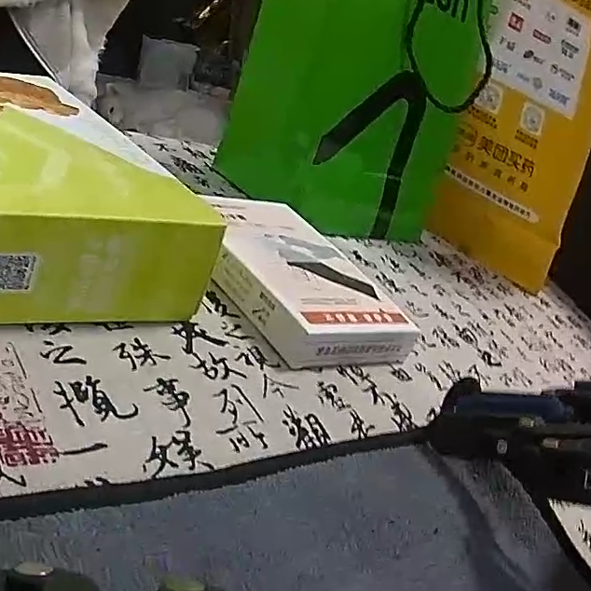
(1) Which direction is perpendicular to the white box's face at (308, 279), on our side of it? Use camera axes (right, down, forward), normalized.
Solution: x=0.41, y=-0.82, z=-0.40
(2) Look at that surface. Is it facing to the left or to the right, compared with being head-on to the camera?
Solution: to the right
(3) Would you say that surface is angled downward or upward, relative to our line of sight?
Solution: upward
